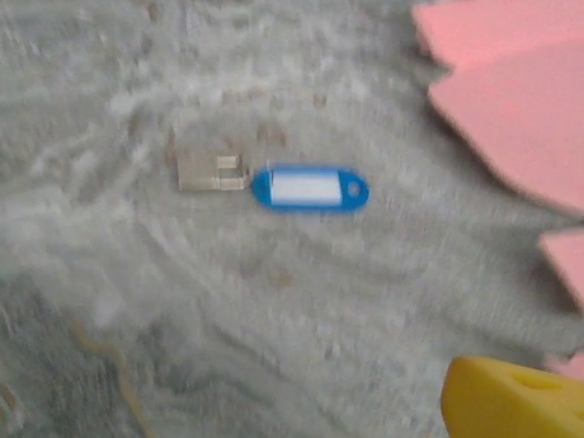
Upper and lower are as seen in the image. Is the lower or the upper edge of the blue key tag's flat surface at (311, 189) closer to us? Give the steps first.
Normal (right, down, forward): x=0.16, y=-0.51, z=-0.85
Result: lower
